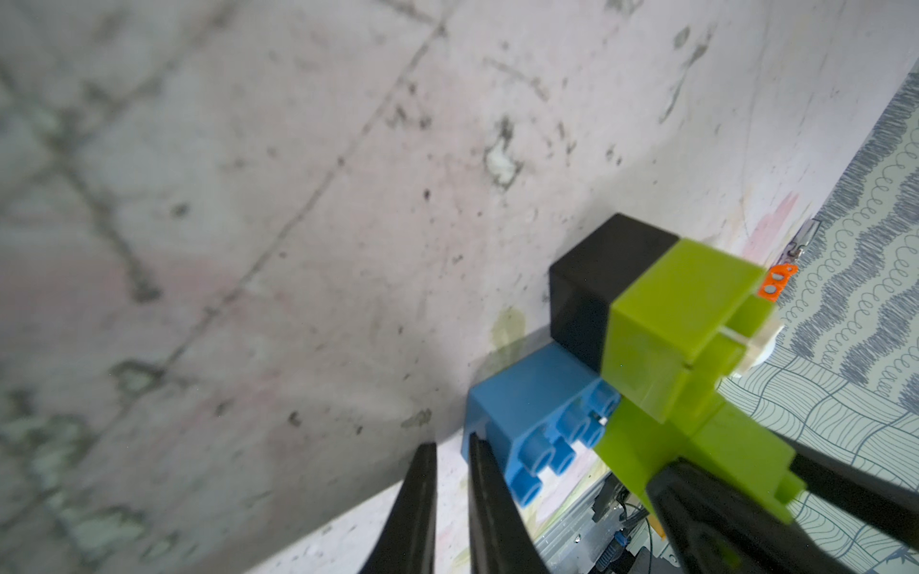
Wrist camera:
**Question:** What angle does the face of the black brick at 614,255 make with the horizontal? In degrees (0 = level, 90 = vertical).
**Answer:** 85 degrees

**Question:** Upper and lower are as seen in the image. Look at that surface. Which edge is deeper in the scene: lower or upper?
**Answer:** Upper

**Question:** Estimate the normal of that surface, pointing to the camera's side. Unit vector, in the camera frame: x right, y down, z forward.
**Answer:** [-0.18, -0.65, -0.74]

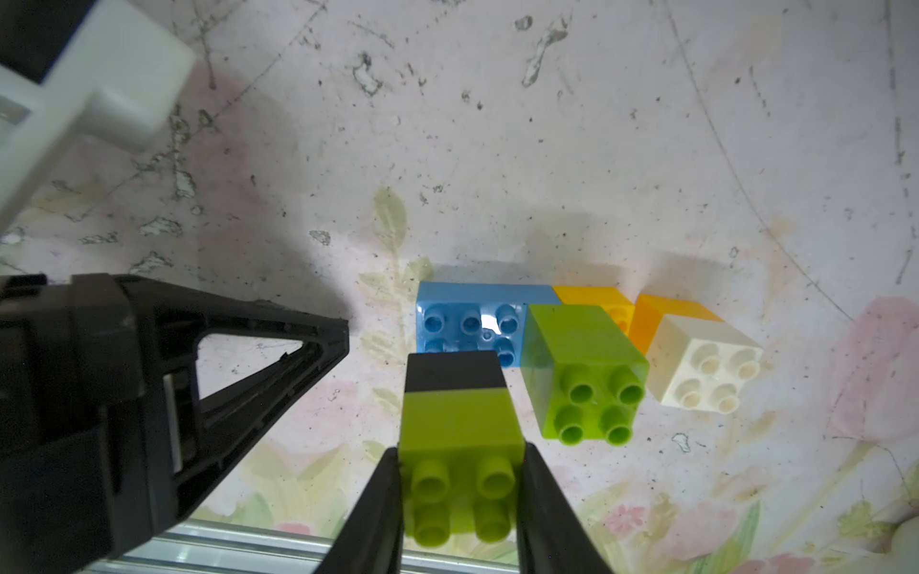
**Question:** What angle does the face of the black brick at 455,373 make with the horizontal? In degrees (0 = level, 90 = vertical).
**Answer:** 88 degrees

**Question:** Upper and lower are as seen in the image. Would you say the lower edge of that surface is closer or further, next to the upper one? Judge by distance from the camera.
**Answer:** Closer

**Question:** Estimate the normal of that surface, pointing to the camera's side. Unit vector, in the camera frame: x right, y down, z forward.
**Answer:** [-0.01, -0.90, -0.43]

